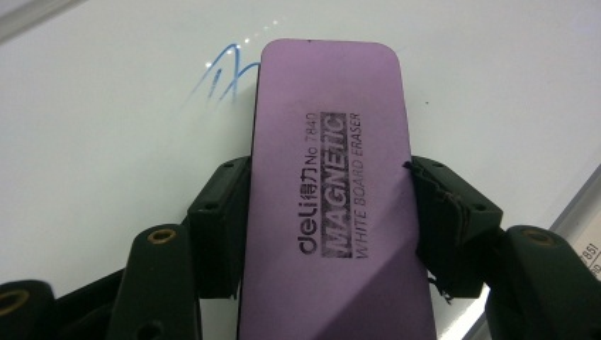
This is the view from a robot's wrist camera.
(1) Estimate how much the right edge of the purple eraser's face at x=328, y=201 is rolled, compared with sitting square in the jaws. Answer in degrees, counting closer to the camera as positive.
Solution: -2
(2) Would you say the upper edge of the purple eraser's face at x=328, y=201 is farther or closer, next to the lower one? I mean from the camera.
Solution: farther
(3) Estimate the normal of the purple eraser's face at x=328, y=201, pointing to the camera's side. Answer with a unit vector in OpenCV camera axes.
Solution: x=0.04, y=-0.36, z=-0.93
